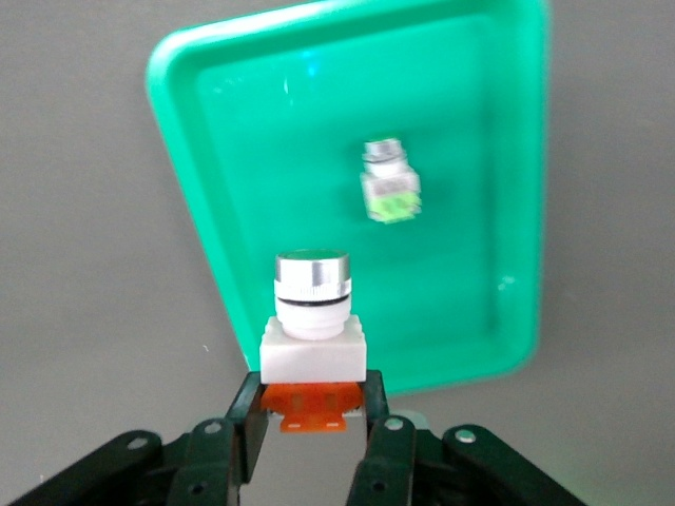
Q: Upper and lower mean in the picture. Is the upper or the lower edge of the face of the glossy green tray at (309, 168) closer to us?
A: The upper edge
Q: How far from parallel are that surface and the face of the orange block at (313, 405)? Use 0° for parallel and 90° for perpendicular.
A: 26°
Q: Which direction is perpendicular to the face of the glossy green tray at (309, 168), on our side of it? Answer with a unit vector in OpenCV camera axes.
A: [0.05, 0.43, -0.90]
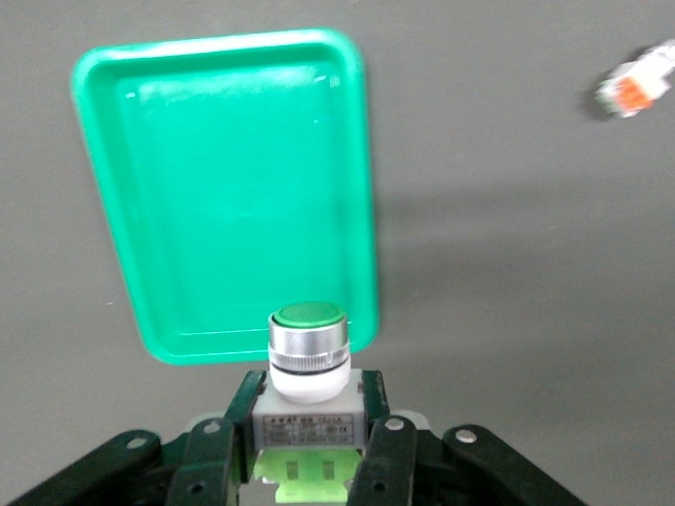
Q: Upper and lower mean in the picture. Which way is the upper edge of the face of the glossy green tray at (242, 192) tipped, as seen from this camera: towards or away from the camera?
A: Towards the camera
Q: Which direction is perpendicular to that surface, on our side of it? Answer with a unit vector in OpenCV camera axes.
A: [0.00, 0.34, -0.94]
